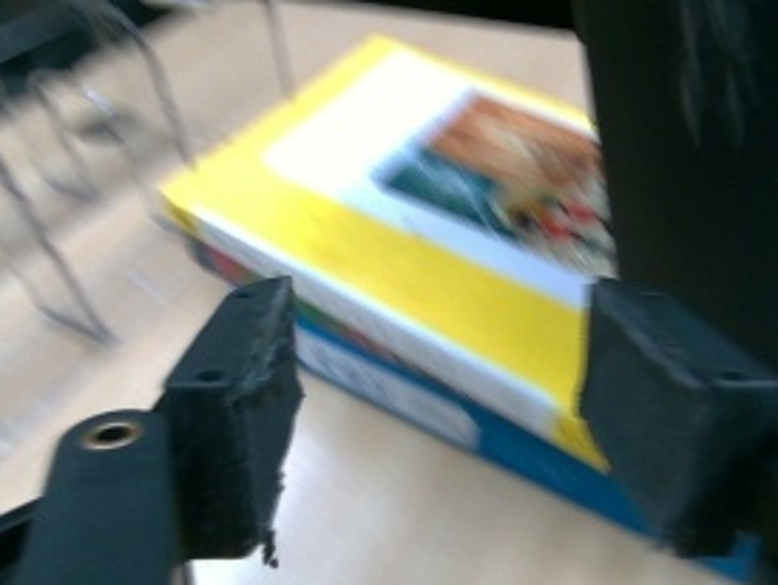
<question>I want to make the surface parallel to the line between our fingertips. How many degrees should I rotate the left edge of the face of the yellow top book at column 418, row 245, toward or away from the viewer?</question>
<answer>Turn it toward the viewer by 3°.</answer>
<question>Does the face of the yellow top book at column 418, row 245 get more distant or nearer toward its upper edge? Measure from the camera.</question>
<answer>More distant.</answer>
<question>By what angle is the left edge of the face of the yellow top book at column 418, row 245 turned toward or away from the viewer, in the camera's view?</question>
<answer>Away by 3°.</answer>
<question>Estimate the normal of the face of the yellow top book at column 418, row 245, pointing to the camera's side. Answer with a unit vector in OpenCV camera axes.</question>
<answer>[-0.07, -0.67, -0.74]</answer>
